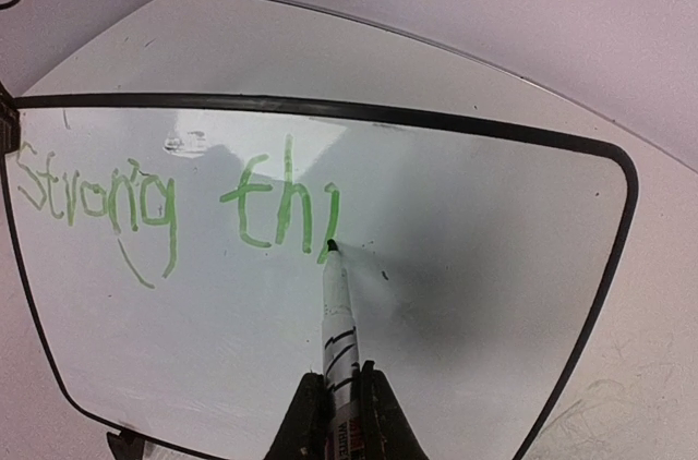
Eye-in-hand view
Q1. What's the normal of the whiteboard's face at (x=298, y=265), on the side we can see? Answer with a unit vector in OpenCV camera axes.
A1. (-0.07, 0.36, -0.93)

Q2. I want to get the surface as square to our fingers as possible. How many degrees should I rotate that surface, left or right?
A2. Turn it right by 5°

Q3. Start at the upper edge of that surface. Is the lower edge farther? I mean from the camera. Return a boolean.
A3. True

